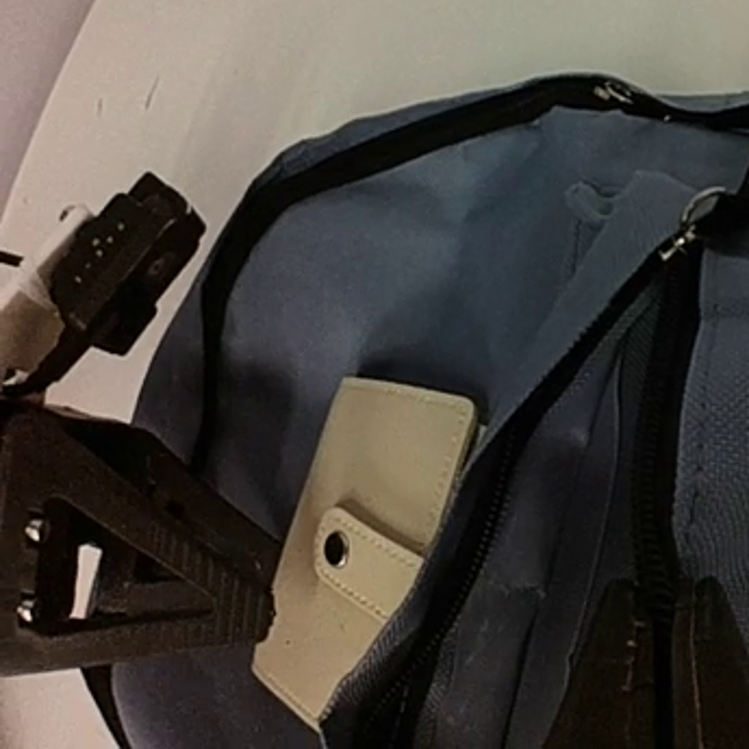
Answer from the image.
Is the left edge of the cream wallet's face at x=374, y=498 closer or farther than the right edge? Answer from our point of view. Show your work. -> Normal (right, down, forward): [-0.69, -0.33, -0.65]
Result: farther
